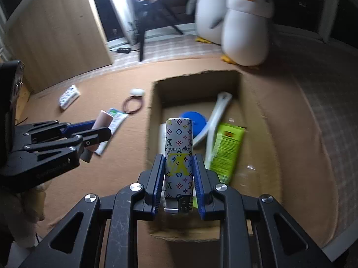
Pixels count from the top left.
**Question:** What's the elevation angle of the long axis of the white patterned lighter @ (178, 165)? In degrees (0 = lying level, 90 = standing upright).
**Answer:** 15 deg

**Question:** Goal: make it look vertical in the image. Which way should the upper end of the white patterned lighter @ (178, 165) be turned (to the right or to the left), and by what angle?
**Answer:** Turn it to the right by 1 deg

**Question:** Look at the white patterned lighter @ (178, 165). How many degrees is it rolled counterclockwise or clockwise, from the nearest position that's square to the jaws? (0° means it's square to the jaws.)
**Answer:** Counterclockwise by 2 deg

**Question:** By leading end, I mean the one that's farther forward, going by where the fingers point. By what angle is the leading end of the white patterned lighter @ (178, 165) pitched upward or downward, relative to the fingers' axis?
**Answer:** Upward by 58 deg

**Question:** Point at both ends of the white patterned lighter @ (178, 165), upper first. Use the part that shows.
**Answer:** (177, 118) and (179, 212)

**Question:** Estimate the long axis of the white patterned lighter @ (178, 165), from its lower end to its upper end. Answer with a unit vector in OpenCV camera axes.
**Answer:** x=-0.02, y=-0.98, z=0.20

